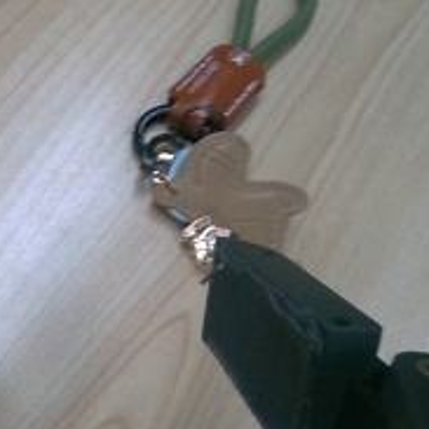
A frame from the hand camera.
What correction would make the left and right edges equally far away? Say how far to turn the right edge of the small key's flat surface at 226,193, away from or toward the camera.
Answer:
Turn it 8° toward the camera.
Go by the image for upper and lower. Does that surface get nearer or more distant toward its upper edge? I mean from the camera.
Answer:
More distant.
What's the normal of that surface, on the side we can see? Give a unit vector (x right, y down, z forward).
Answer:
(0.12, -0.21, -0.97)
